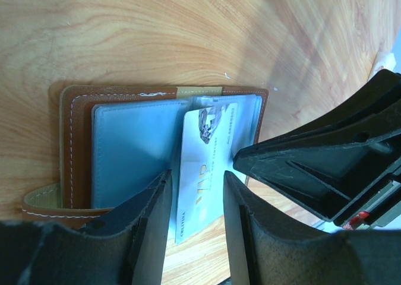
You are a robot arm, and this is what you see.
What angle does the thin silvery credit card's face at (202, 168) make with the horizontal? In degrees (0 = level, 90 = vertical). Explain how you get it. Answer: Normal (right, down, forward): (0.77, 0.25, -0.58)
Up: (0.74, 0.31, -0.59)
Result: 4°
